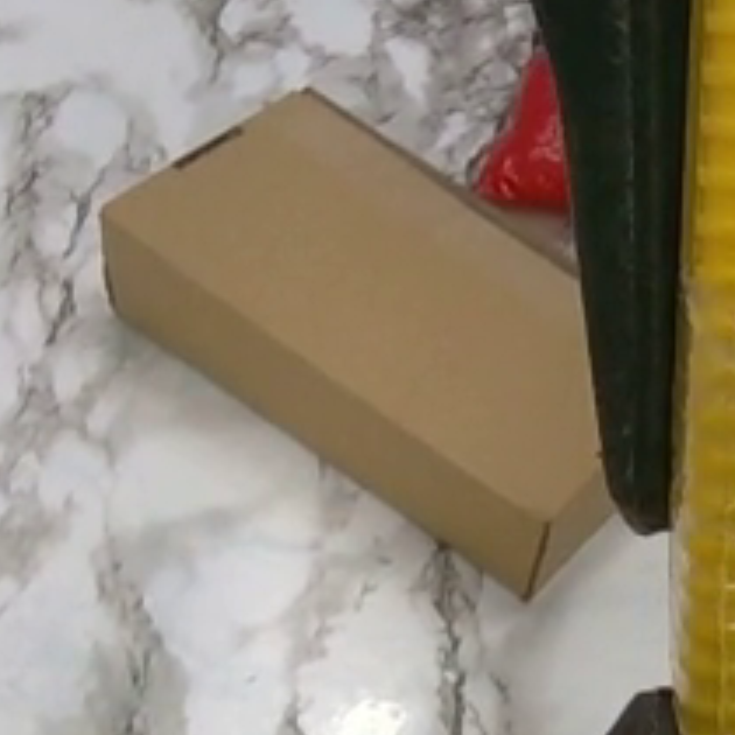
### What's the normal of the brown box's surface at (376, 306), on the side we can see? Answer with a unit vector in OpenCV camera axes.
x=0.05, y=-0.63, z=-0.78

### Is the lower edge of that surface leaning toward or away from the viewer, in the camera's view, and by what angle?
41 deg toward

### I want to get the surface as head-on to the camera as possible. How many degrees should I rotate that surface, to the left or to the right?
turn it 5 deg left

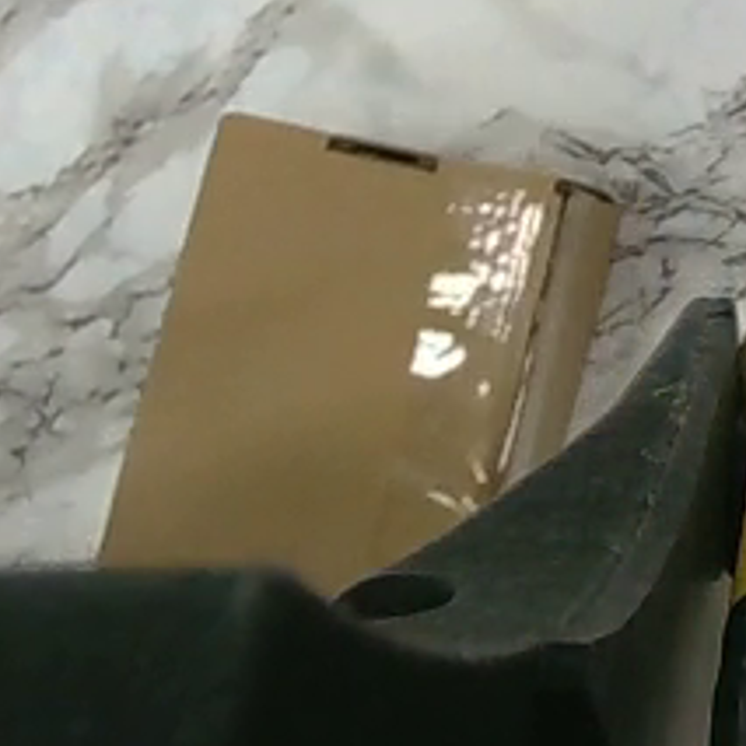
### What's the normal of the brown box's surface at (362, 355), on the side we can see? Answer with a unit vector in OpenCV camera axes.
x=-0.42, y=-0.04, z=-0.91

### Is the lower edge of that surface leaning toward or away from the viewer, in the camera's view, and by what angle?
4 deg toward

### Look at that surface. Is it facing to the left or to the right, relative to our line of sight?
left

